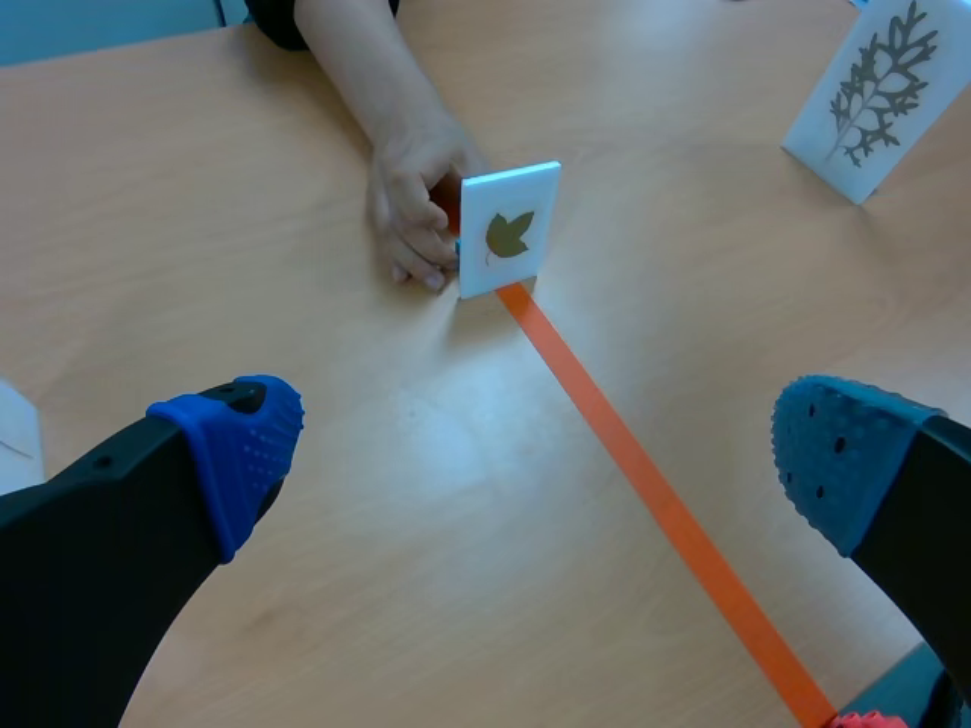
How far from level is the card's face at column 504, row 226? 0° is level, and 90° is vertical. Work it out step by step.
Normal (right, down, forward): (0.42, 0.77, -0.48)
Up: (0.08, -0.55, -0.83)
Result: 89 degrees
